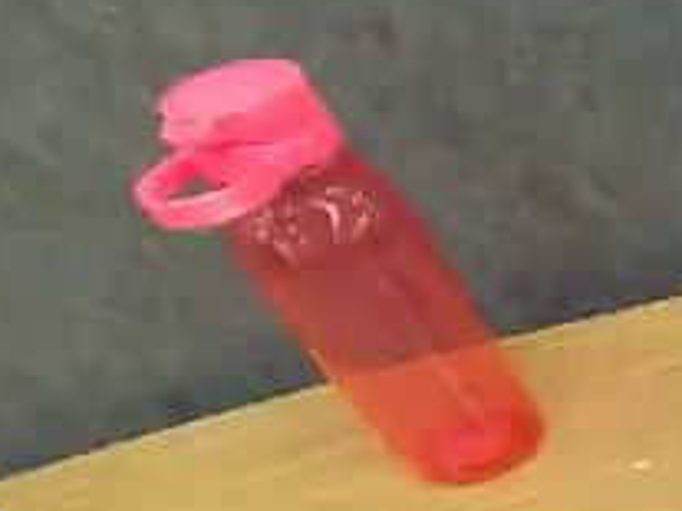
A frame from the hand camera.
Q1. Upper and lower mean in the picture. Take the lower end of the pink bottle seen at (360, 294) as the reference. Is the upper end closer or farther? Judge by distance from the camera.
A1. closer

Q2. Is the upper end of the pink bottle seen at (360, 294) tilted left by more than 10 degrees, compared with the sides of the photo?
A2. yes

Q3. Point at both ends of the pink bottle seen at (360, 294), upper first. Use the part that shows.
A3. (210, 69) and (489, 475)

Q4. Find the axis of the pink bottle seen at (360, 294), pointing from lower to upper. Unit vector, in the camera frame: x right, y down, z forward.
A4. [-0.42, -0.83, -0.36]

